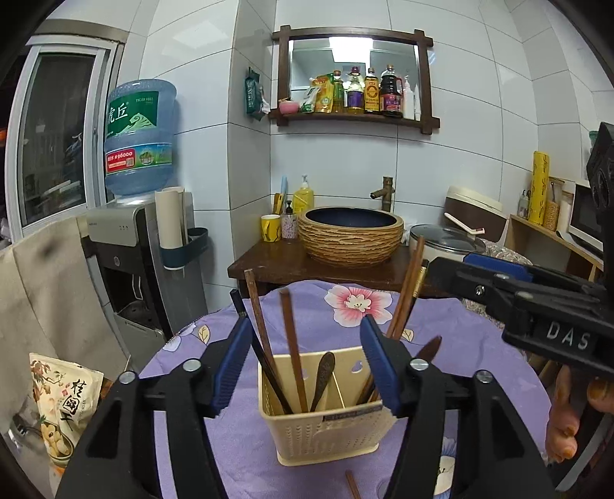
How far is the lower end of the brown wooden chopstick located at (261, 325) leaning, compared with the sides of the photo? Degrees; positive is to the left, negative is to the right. -15
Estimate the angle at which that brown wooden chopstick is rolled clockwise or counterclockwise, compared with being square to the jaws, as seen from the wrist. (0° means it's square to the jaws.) 12 degrees CCW
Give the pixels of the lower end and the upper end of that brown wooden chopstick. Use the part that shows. (277, 380) and (247, 269)
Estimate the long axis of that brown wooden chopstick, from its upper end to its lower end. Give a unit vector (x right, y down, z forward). (0.19, 0.98, 0.05)
